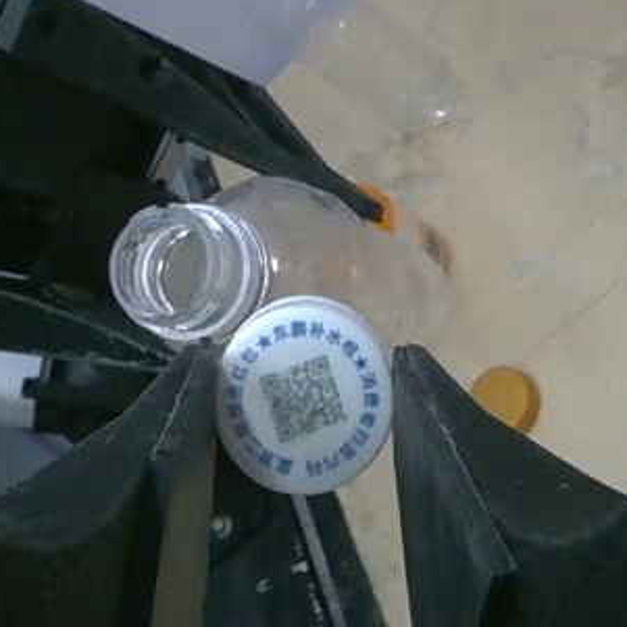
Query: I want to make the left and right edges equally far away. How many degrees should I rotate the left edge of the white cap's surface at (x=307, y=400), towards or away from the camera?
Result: 0 degrees
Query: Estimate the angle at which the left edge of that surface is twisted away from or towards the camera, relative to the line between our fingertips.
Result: 0 degrees
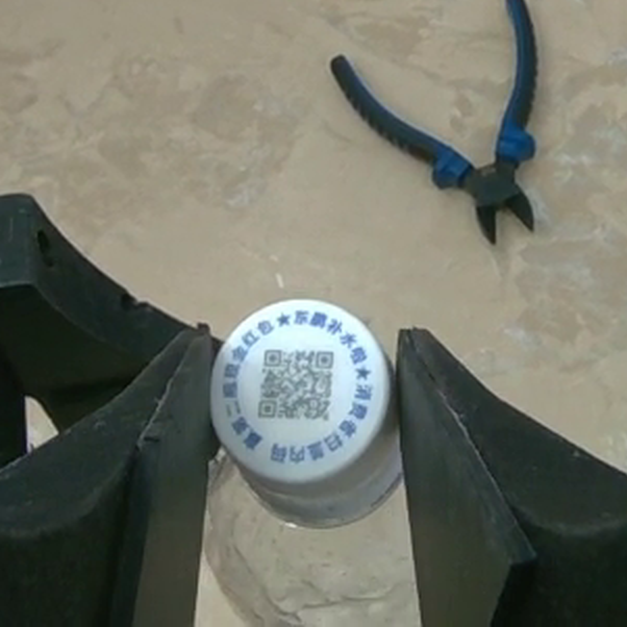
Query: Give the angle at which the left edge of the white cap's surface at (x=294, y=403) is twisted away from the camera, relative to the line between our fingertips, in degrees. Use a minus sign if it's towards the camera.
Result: 12
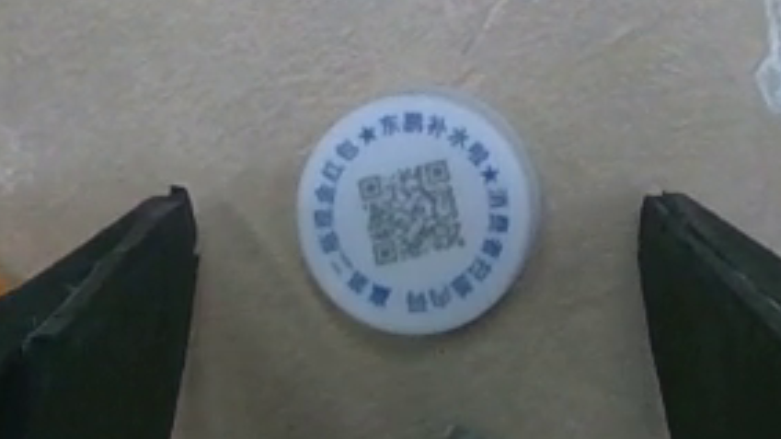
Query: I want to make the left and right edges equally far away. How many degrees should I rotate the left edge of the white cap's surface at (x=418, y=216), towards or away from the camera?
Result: Turn it towards the camera by 6 degrees
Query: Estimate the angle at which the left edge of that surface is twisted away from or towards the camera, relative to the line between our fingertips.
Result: Away from the camera by 6 degrees
